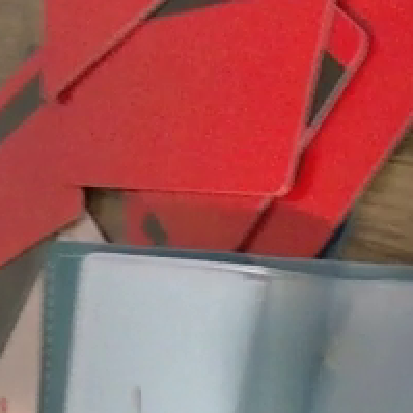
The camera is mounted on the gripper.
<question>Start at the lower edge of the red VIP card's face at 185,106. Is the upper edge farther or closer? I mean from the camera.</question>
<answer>Farther.</answer>
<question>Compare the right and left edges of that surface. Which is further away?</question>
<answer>The left edge.</answer>
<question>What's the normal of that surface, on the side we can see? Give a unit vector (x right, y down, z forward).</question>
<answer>(-0.76, -0.20, -0.62)</answer>
